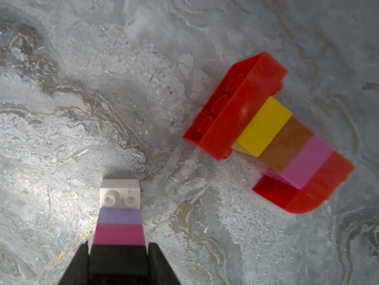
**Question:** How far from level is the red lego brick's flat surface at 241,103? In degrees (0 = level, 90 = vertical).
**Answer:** 0°

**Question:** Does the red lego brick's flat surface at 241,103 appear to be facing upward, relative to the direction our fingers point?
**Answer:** yes

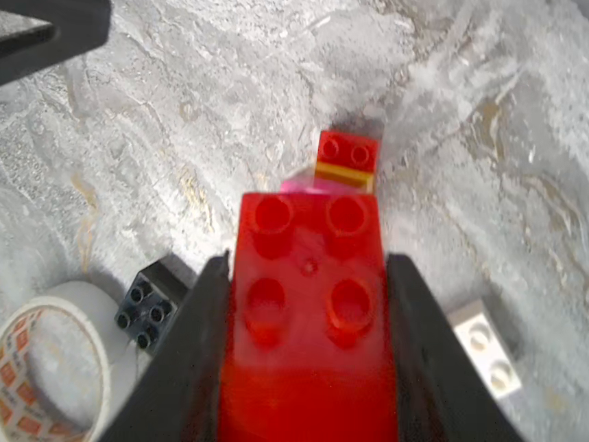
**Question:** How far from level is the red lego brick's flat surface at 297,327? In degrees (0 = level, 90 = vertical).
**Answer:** 31°

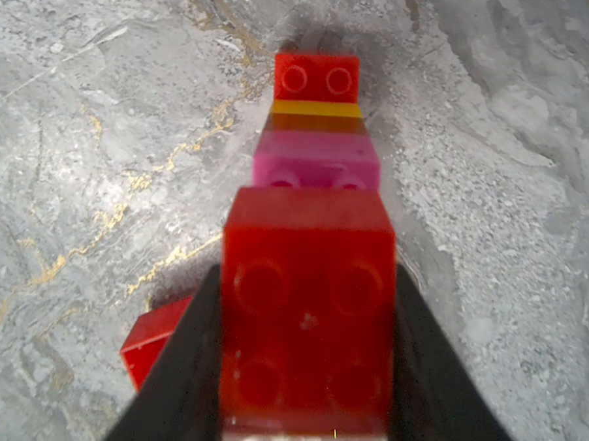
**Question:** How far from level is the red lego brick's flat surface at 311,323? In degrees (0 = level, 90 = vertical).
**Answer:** 11°

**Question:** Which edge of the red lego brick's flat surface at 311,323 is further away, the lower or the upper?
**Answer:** lower

